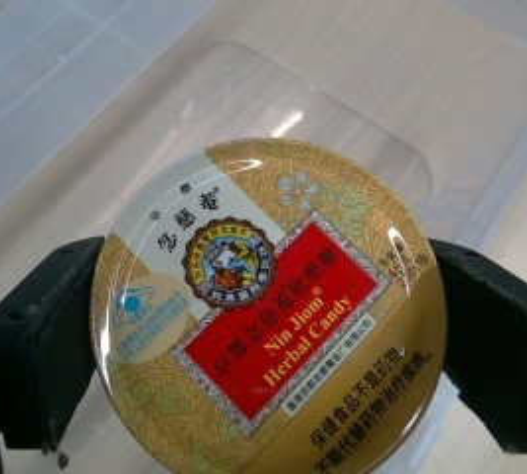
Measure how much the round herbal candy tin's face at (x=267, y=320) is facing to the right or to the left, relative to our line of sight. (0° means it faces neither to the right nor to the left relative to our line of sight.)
7° right
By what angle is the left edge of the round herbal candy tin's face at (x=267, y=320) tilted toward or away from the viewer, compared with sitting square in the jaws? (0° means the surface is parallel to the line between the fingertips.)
1° toward
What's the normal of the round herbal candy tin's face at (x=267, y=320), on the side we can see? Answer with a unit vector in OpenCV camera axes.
(0.11, -0.17, -0.98)
